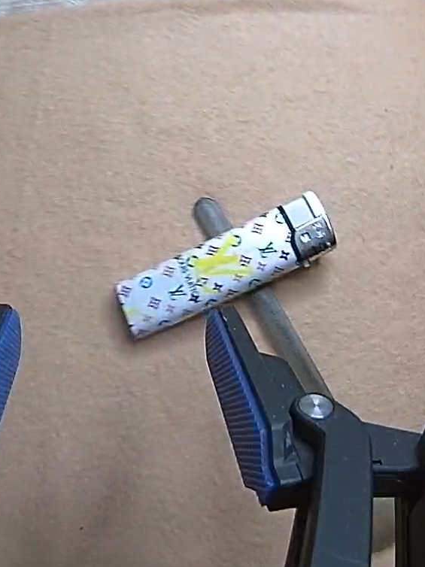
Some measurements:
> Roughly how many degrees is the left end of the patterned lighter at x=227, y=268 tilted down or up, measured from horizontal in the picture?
25 deg down
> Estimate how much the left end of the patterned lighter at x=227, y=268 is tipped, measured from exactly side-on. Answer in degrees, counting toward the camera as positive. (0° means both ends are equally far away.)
-1
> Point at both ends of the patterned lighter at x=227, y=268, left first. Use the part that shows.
x=123, y=314 and x=328, y=217
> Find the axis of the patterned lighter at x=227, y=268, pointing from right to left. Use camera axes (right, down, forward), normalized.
[-0.91, 0.41, 0.07]
